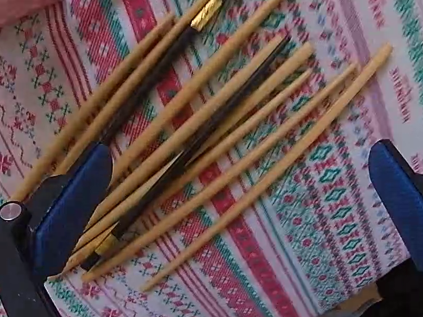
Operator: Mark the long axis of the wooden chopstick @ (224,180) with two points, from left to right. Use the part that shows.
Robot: (83,280) and (355,64)
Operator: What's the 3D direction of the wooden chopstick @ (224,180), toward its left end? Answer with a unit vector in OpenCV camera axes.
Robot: [-0.76, 0.63, 0.14]
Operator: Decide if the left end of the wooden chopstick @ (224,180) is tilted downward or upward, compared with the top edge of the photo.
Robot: down
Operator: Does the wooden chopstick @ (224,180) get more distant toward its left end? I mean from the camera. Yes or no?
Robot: yes
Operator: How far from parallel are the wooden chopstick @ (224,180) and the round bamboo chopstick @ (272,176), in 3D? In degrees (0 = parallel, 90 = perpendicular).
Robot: 6°
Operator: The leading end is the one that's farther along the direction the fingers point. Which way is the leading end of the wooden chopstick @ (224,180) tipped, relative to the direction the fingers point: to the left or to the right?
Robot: right
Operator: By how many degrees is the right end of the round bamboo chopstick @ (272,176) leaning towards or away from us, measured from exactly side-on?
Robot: 7° towards
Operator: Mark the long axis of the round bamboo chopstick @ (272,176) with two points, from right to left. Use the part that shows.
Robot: (390,45) and (141,290)
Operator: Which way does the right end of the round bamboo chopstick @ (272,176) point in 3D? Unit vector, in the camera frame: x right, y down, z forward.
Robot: [0.70, -0.70, -0.18]
